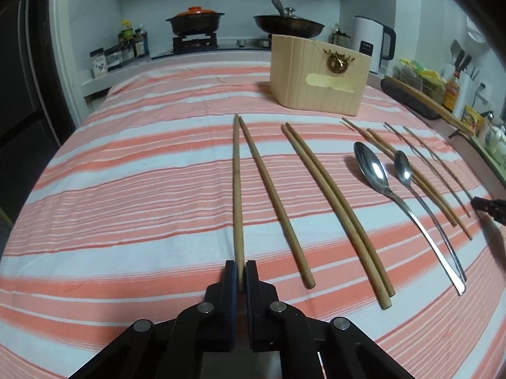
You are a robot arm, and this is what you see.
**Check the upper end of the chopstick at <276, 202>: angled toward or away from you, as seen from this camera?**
Away from me.

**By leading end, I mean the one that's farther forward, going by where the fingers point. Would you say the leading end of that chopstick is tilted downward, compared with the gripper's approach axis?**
No.

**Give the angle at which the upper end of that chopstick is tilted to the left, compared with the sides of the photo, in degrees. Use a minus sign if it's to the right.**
23

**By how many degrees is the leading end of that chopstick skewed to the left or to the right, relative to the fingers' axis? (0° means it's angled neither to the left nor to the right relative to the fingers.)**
To the left by 13°.

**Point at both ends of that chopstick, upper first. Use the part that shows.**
<237, 117> and <310, 289>

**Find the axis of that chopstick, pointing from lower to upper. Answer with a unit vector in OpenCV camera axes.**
(-0.23, -0.68, 0.70)

